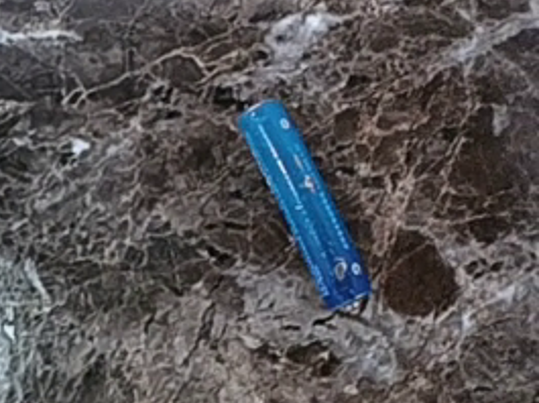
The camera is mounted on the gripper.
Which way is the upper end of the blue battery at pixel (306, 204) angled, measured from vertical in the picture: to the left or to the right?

Left.

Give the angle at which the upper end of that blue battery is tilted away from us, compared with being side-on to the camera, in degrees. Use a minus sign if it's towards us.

7

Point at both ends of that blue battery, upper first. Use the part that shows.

(255, 106) and (352, 305)

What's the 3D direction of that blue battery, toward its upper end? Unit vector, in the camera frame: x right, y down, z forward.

[-0.45, -0.88, 0.15]

